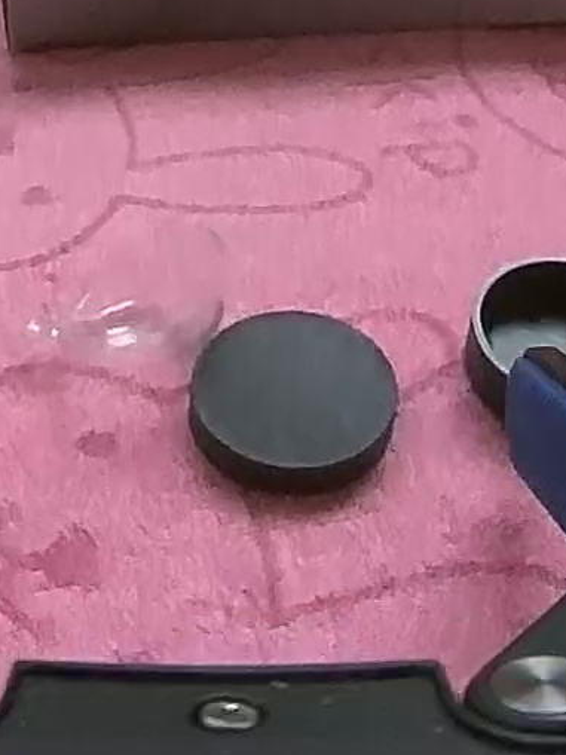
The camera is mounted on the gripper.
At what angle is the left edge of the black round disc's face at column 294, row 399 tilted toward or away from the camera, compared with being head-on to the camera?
toward the camera by 8 degrees

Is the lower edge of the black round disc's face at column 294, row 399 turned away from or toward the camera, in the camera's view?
toward the camera

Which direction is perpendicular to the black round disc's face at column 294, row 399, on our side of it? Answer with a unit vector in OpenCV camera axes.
[0.10, -0.65, -0.75]

